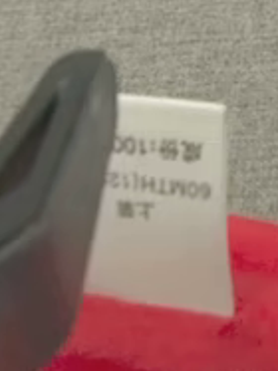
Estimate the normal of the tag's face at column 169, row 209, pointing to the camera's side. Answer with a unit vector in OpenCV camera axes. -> x=-0.35, y=0.48, z=-0.81
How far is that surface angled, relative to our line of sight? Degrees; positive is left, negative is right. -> 22
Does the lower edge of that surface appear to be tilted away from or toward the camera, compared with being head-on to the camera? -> away
